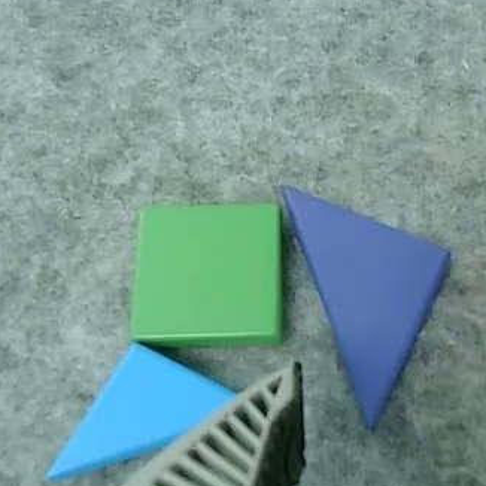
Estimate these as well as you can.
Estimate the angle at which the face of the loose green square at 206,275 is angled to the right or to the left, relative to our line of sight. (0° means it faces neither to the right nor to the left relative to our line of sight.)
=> 11 deg to the left.
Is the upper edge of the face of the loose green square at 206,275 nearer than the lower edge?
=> No.
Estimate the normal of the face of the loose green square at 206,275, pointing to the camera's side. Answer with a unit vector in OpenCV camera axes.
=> x=-0.13, y=-0.43, z=-0.89
